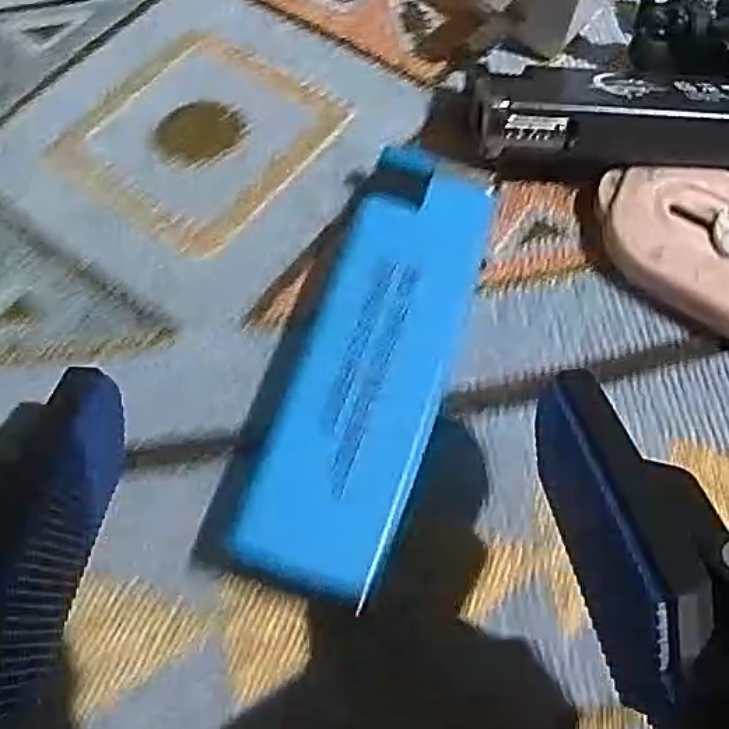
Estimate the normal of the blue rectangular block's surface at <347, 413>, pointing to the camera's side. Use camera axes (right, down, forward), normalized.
(0.05, -0.35, -0.93)
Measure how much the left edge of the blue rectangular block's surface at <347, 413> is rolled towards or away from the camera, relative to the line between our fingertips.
Away by 1 degree
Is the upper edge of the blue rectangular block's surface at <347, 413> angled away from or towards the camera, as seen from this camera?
Away
